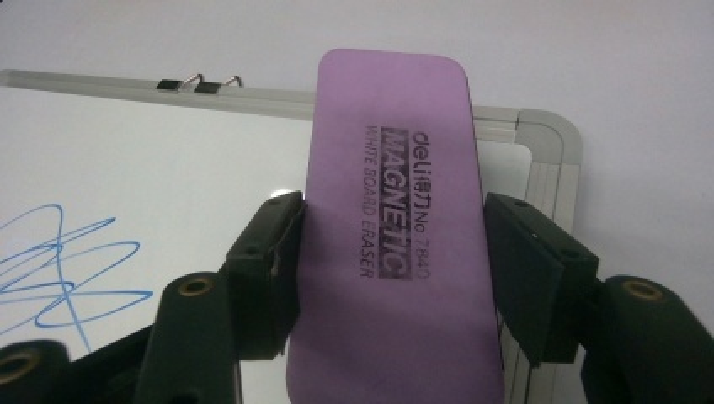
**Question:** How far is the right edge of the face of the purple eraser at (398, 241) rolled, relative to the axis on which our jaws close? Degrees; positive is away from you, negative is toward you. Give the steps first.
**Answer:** Normal (right, down, forward): (-0.01, -0.37, -0.93)
Line between the fingertips: (1.00, 0.01, 0.01)
Result: -1

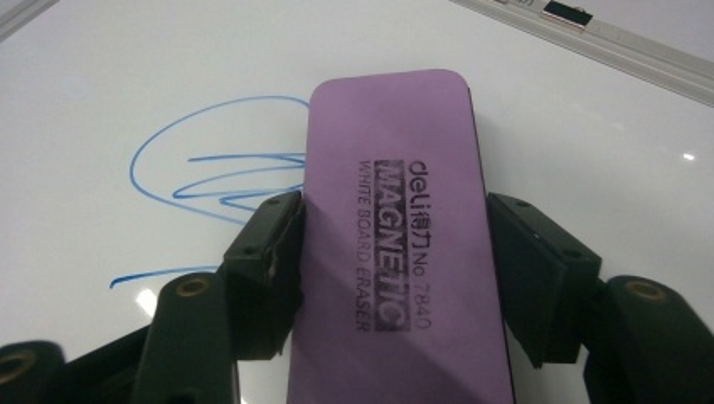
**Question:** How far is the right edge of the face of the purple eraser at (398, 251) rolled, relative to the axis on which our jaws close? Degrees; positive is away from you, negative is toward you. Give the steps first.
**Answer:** Normal (right, down, forward): (-0.12, -0.34, -0.93)
Line between the fingertips: (1.00, 0.01, 0.01)
Result: -7

